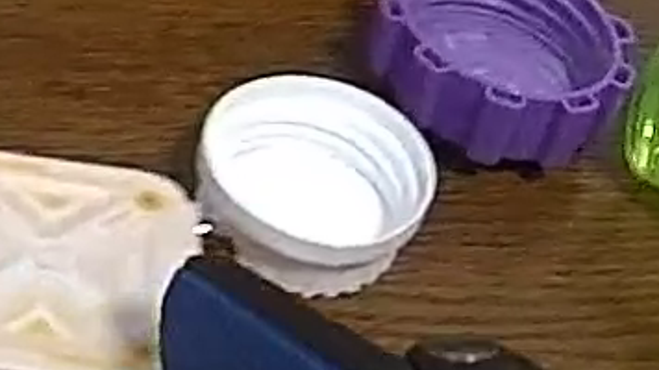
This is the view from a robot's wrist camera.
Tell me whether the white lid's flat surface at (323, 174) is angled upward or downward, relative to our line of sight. Up
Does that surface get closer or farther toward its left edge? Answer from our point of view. Closer
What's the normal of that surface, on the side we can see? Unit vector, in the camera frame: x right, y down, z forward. x=0.29, y=-0.68, z=-0.68
